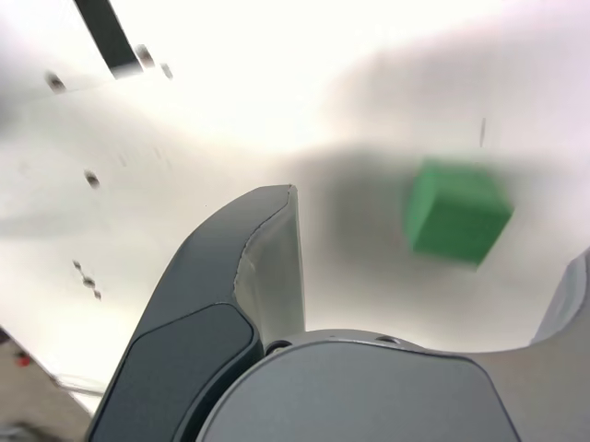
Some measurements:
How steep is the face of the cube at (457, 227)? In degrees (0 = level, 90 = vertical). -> 1 deg
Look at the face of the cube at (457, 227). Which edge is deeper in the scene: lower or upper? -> the lower edge
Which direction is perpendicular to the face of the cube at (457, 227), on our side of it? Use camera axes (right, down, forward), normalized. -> [-0.15, 0.56, -0.81]
